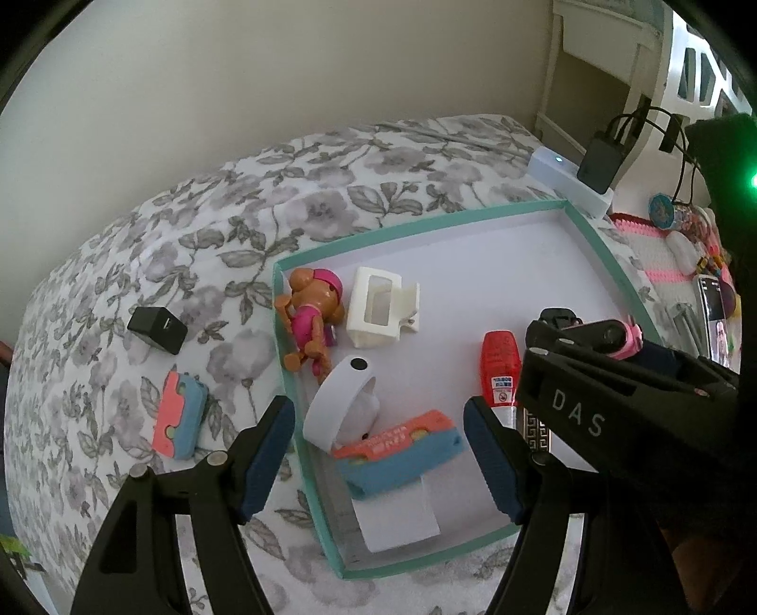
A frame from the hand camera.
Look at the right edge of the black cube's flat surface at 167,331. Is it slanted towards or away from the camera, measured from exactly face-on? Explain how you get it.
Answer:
Normal (right, down, forward): [0.97, 0.08, -0.24]
Result: away
